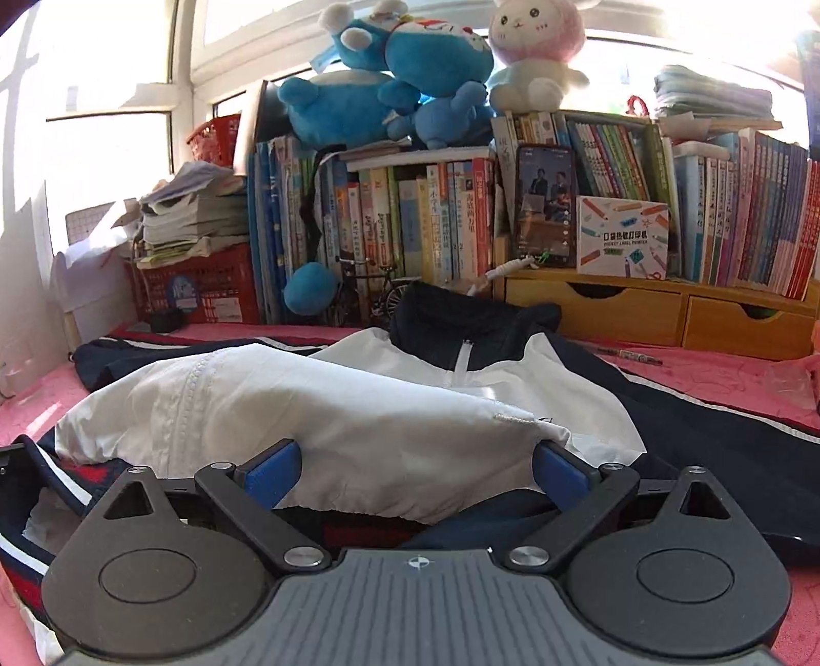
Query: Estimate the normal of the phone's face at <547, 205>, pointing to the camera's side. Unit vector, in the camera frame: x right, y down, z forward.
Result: x=-0.33, y=0.17, z=-0.93
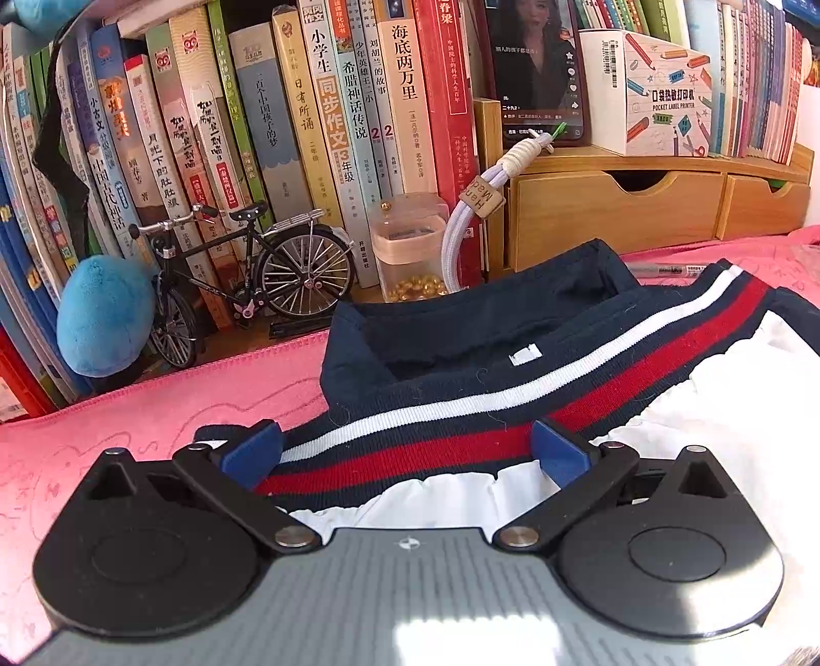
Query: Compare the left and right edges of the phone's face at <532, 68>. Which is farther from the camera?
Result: right
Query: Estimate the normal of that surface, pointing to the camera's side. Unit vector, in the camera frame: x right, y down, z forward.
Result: x=0.17, y=0.43, z=-0.88
